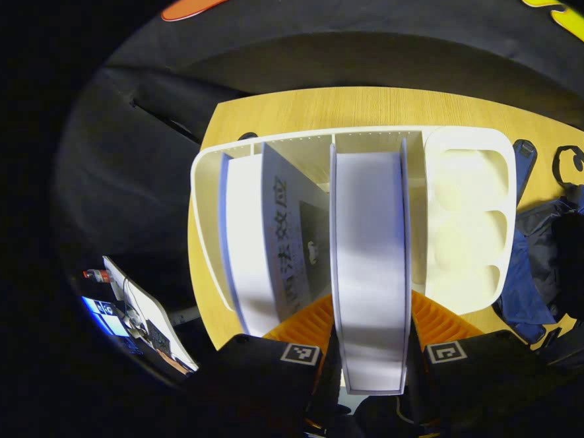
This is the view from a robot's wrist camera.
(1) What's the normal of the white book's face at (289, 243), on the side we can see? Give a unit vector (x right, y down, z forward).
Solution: x=0.90, y=-0.07, z=-0.42
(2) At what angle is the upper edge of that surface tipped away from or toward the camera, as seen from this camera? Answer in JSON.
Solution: {"direction": "away", "degrees": 5}
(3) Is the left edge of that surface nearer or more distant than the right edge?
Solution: Nearer.
